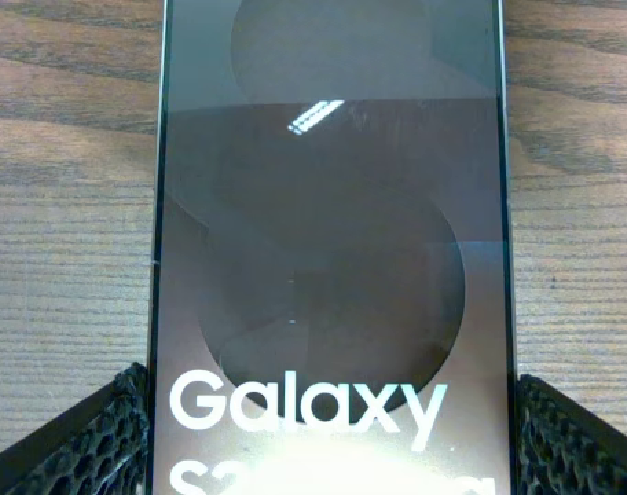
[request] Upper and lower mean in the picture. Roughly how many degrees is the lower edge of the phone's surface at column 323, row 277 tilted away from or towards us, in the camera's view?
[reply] away by 3 degrees
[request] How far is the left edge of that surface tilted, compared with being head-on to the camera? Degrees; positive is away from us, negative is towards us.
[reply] 3
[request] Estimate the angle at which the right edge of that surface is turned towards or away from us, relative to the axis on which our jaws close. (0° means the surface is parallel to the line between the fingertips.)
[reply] towards by 2 degrees
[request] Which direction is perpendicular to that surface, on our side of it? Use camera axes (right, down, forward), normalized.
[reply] (-0.07, -0.01, -1.00)
